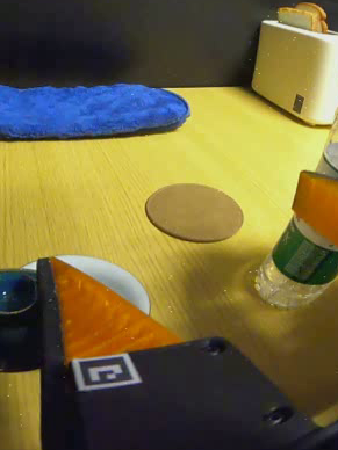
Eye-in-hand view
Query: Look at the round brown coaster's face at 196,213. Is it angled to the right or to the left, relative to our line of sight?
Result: Right
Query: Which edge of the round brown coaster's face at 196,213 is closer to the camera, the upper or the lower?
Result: Lower
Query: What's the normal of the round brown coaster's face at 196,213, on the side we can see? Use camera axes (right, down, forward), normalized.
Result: (0.21, -0.74, -0.64)
